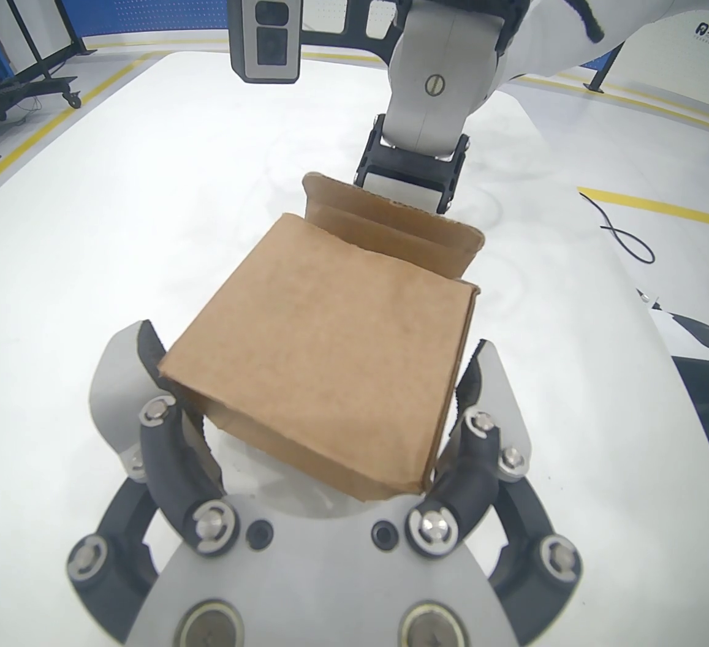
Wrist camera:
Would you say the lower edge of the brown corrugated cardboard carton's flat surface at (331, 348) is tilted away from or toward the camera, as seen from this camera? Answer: Toward the camera.
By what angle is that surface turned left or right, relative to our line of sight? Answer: 7 degrees right.
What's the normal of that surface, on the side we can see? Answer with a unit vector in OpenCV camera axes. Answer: (0.17, -0.55, -0.82)
